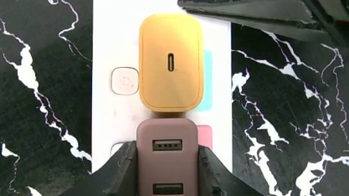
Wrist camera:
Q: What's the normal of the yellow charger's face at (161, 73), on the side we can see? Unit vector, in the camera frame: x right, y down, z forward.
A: x=0.03, y=-0.09, z=-1.00
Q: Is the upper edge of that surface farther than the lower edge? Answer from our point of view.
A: yes
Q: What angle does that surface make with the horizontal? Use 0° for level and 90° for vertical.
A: 1°
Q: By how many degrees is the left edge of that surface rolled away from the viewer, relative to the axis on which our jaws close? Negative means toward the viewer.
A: -1
